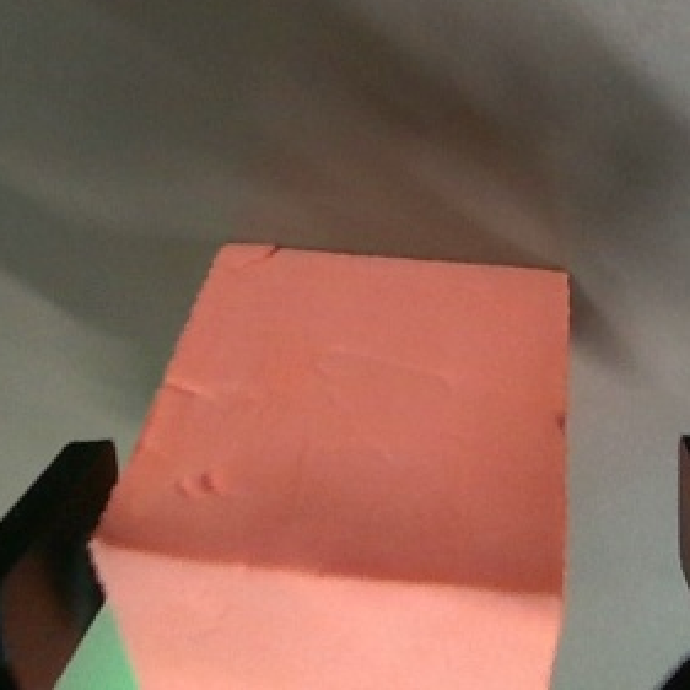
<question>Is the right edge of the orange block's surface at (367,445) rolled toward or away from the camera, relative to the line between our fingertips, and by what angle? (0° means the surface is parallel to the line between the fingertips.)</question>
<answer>Away by 1 degree</answer>
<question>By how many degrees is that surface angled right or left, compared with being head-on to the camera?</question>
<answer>Left by 4 degrees</answer>
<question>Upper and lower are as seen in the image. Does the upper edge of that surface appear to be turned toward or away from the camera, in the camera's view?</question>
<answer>Away</answer>
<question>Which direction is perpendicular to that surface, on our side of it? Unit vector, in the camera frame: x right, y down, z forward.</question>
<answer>[-0.07, -0.70, -0.71]</answer>
